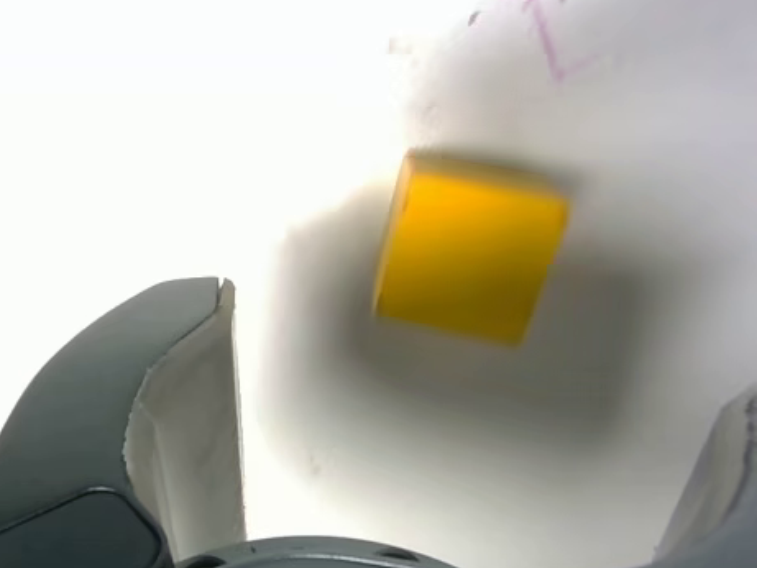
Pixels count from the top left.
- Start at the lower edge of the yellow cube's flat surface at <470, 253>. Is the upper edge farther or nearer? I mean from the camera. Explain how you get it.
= Normal (right, down, forward): (0.00, 0.28, -0.96)
Result: nearer
